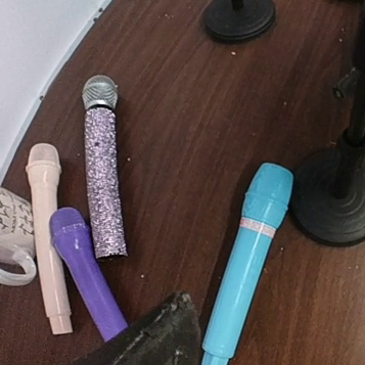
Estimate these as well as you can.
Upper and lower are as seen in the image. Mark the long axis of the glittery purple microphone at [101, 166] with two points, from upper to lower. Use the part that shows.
[99, 75] and [112, 256]
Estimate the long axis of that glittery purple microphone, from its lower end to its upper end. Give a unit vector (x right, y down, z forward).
[-0.17, -0.92, 0.35]
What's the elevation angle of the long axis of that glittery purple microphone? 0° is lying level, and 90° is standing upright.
3 degrees.
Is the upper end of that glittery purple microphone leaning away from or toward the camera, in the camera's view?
Away.
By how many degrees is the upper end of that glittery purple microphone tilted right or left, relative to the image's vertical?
4 degrees left.
